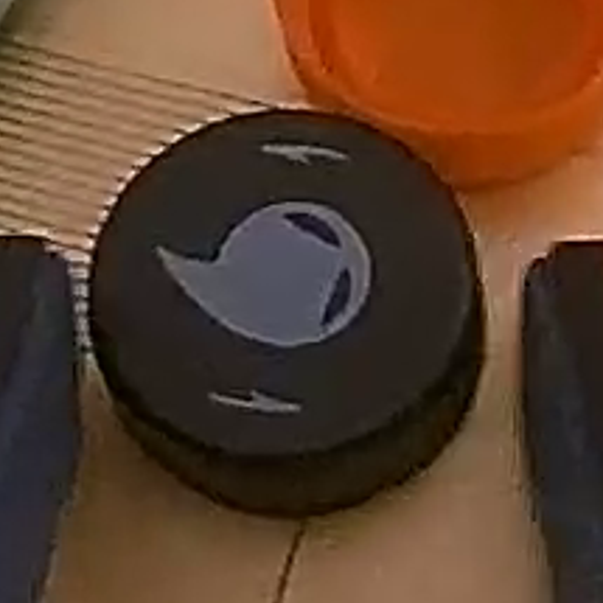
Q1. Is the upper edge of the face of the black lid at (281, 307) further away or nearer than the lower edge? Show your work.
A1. Normal (right, down, forward): (-0.11, -0.32, -0.94)
Result: Further away.

